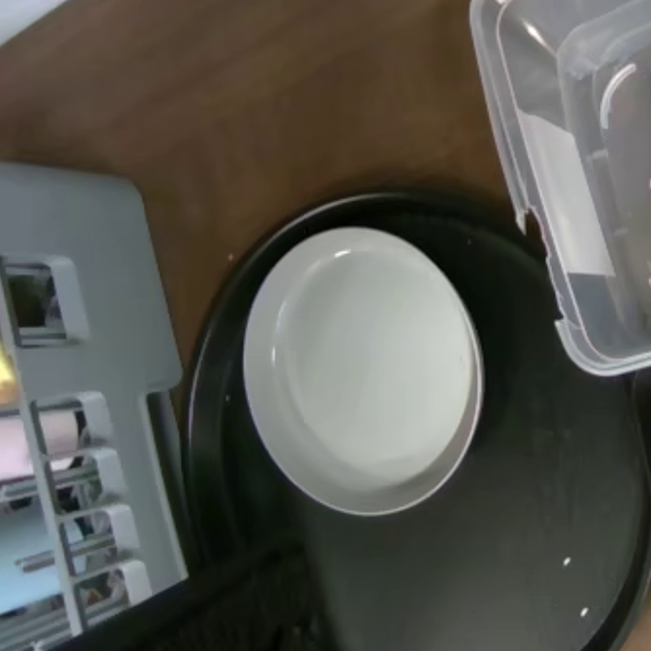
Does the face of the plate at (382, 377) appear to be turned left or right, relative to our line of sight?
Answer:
Left
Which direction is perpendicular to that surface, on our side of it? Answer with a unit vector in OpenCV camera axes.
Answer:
x=-0.67, y=0.06, z=-0.74
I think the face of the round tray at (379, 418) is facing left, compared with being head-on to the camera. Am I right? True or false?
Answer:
True
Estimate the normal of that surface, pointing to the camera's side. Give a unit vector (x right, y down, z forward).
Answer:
x=-0.67, y=0.05, z=-0.74
